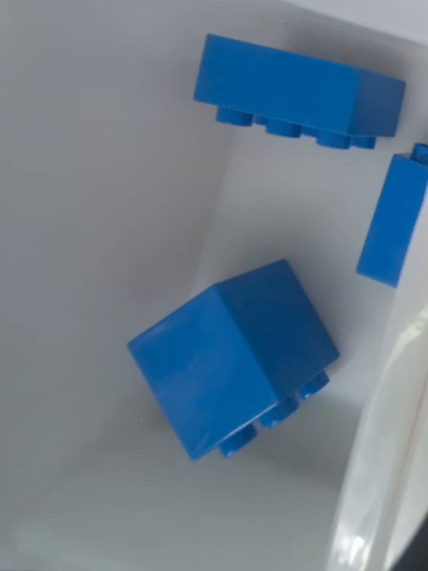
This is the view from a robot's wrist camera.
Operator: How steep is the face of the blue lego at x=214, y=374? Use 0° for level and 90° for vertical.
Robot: 1 degree
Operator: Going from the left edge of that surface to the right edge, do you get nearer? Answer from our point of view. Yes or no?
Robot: yes
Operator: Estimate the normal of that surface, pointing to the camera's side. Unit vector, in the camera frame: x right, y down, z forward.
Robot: [-0.62, 0.21, -0.76]
